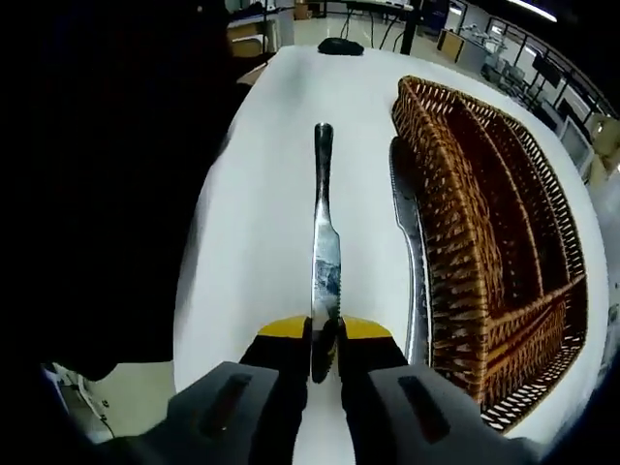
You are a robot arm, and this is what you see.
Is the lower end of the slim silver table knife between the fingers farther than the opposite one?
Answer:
Nope
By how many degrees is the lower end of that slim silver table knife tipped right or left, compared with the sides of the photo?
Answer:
Right by 1°
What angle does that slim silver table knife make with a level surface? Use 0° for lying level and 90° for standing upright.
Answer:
2°
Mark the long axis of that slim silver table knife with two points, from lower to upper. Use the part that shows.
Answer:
(326,383) and (322,123)
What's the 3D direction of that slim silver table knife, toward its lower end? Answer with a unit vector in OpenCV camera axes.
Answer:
x=-0.01, y=0.91, z=-0.42
